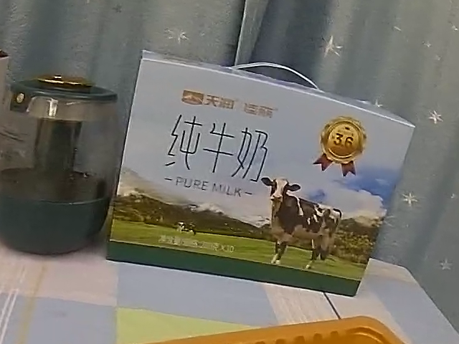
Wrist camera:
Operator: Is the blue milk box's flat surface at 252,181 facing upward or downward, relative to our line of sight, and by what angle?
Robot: 15° downward.
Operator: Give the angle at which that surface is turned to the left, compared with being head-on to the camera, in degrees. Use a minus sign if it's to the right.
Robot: -12
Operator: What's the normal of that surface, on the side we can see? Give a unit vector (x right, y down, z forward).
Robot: [0.16, 0.24, -0.96]
